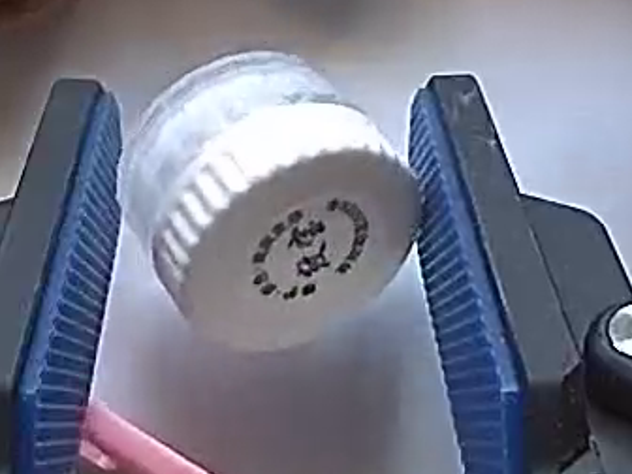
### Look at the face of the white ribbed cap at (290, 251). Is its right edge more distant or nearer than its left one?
More distant.

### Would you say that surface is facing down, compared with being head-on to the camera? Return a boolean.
True

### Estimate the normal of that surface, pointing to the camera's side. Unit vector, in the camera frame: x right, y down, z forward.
(0.38, 0.58, -0.72)

